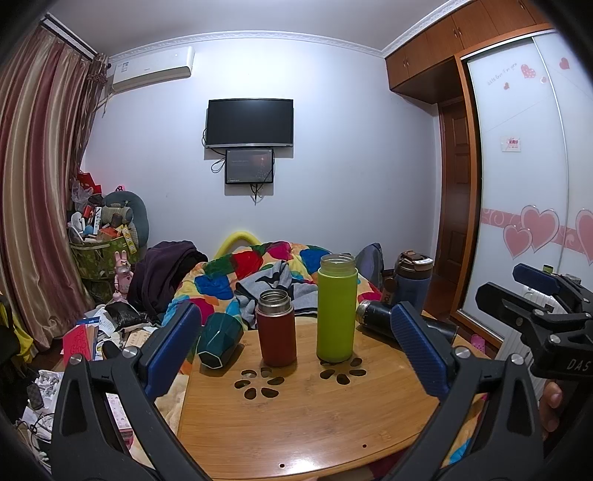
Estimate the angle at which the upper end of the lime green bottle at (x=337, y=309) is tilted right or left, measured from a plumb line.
1 deg left

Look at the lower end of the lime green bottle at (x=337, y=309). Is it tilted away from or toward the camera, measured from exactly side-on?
away from the camera

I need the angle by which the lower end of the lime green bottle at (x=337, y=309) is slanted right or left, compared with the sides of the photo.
1 deg left

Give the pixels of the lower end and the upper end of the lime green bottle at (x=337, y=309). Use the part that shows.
(x=335, y=363) and (x=337, y=253)

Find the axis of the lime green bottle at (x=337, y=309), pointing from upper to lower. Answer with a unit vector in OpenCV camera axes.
[0.05, 0.98, 0.18]

